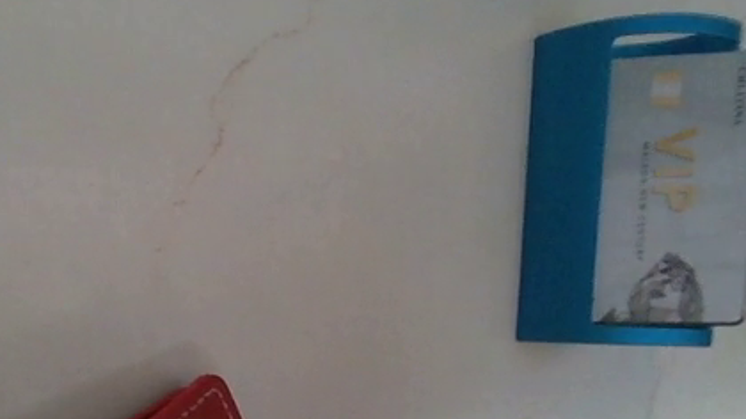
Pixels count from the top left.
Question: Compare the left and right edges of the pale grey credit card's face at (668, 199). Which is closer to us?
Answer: left

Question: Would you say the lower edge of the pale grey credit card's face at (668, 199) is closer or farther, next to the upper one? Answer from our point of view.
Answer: closer

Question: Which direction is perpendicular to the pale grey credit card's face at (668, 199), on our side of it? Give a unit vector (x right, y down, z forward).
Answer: [0.21, -0.23, -0.95]

